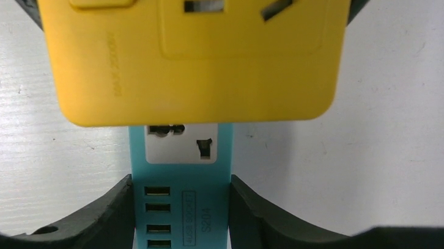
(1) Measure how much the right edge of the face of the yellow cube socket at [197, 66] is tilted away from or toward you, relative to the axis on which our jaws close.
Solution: 1° toward me
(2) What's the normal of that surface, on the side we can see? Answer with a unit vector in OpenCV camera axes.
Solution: (0.11, 0.19, -0.98)
